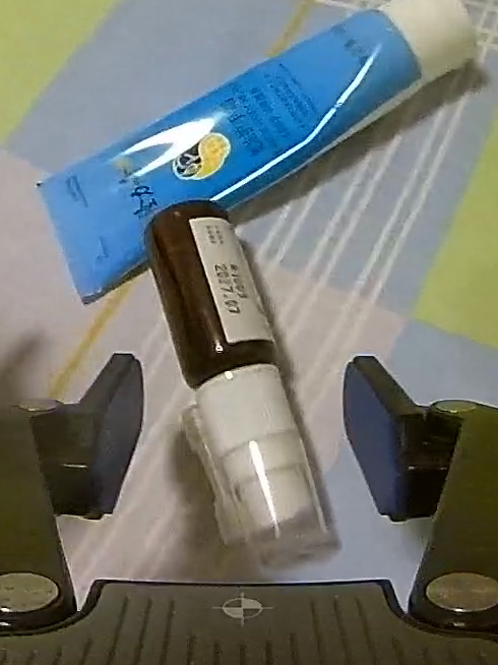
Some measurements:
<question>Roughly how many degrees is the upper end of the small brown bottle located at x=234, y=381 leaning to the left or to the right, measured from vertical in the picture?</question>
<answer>left by 17°</answer>
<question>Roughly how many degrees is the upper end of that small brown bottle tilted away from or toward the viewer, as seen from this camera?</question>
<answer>away by 13°</answer>
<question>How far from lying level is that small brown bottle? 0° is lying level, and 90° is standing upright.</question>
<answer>8°</answer>
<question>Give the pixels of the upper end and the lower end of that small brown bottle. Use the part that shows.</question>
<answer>x=182, y=203 and x=288, y=557</answer>
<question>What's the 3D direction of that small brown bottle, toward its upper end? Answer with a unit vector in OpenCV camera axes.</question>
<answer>(-0.28, -0.92, 0.27)</answer>
